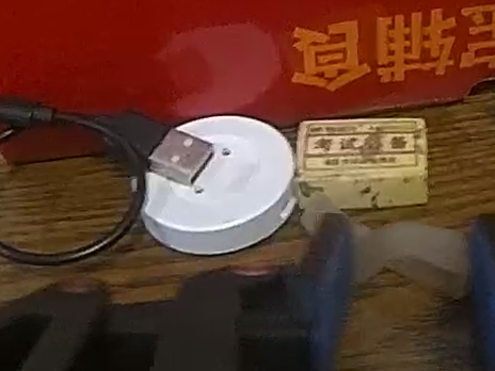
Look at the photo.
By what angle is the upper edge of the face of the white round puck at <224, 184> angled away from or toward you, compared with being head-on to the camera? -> away by 42°
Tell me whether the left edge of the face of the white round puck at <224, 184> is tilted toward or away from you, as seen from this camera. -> away
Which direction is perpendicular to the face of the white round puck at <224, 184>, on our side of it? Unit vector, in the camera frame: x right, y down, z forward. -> (-0.15, -0.66, -0.73)
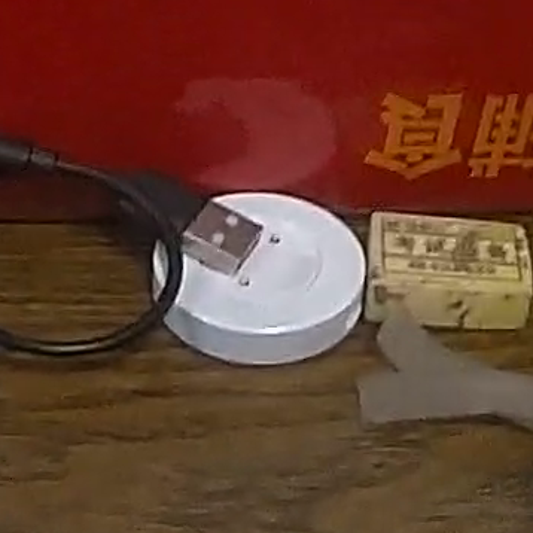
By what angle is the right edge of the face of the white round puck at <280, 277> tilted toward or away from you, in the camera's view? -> away by 5°
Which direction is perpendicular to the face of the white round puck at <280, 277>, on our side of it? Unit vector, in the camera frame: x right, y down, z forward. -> (0.05, -0.72, -0.69)
